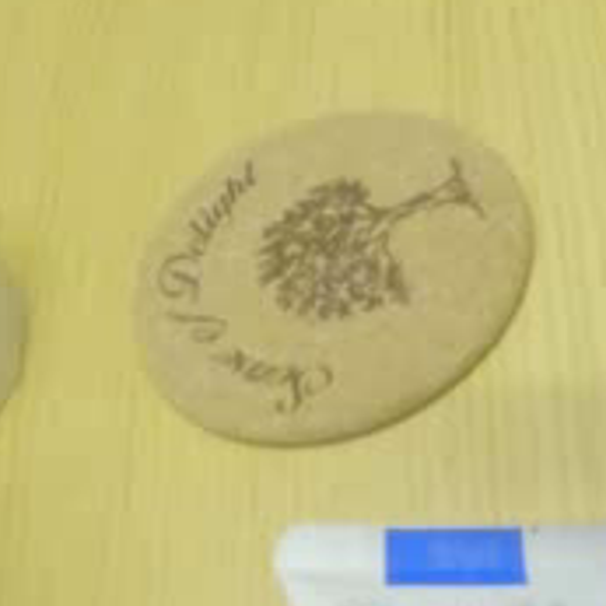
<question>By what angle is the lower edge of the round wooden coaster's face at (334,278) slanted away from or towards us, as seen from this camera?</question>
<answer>Towards by 33 deg.</answer>
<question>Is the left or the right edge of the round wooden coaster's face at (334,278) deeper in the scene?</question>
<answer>Left.</answer>
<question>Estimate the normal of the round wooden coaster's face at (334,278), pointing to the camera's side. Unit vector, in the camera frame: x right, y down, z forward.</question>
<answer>x=-0.35, y=-0.50, z=-0.79</answer>
